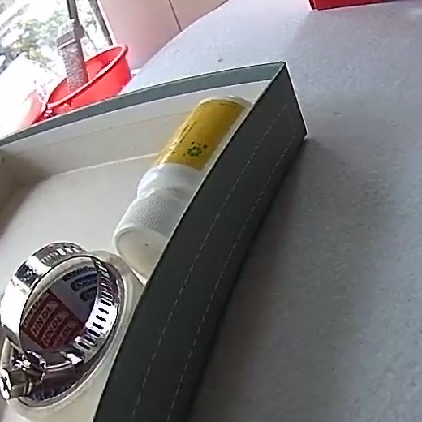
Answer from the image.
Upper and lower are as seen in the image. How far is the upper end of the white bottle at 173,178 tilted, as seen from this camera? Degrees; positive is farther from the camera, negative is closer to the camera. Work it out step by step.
Ends: upper 228,90; lower 126,271
Axis, lower to upper (right, down, forward): x=0.36, y=-0.77, z=0.52
Result: 34
